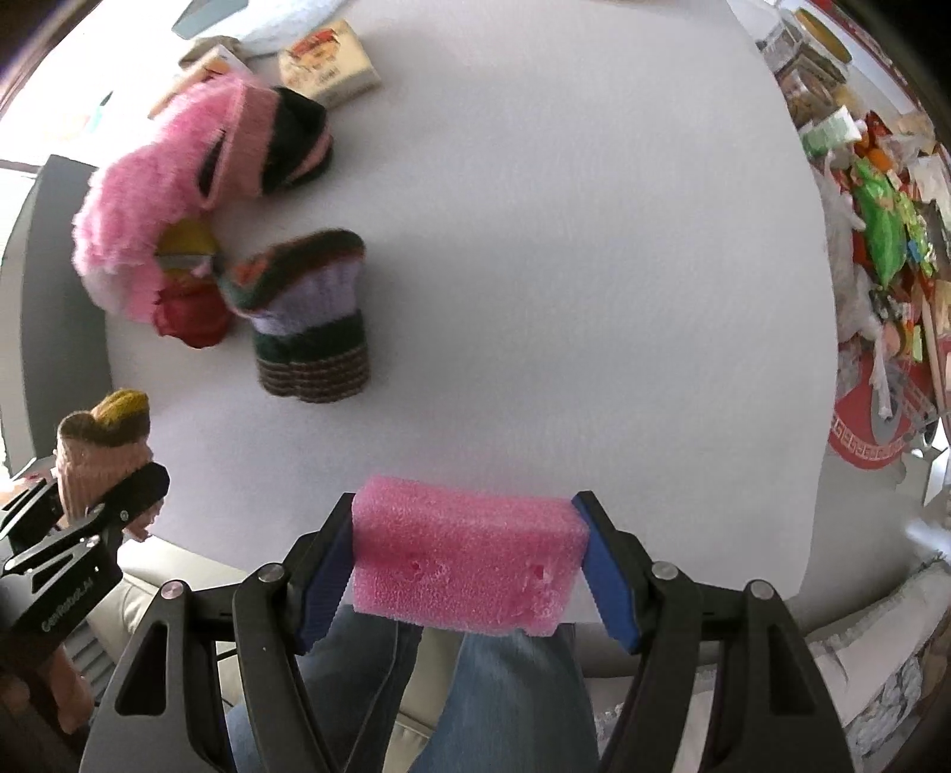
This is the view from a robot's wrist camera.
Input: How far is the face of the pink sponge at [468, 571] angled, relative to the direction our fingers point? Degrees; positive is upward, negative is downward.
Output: 7
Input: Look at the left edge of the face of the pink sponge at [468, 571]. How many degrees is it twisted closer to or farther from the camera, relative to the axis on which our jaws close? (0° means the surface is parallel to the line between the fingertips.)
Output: Farther by 2°.
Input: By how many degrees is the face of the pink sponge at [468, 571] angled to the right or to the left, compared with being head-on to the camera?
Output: Left by 2°.
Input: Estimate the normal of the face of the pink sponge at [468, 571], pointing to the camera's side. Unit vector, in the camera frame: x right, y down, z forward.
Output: [-0.01, 0.07, -1.00]
